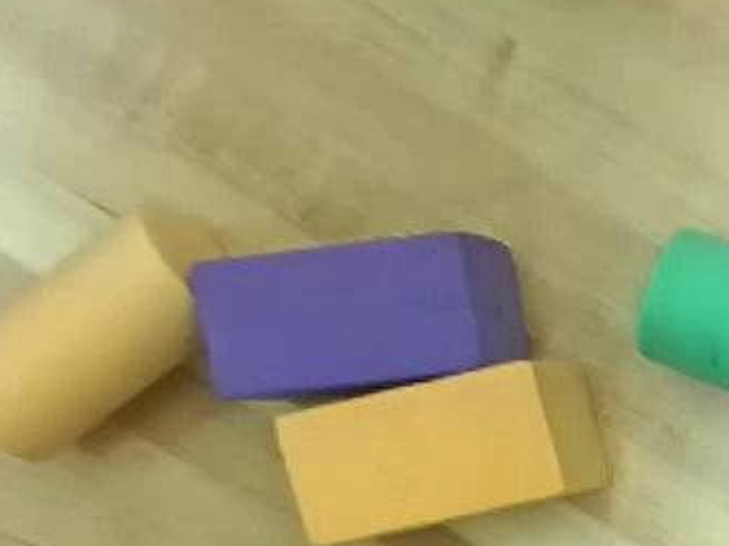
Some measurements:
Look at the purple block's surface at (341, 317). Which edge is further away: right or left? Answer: left
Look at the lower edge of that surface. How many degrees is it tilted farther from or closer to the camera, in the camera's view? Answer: 5° closer
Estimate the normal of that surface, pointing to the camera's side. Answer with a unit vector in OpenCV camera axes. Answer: x=-0.40, y=-0.10, z=-0.91
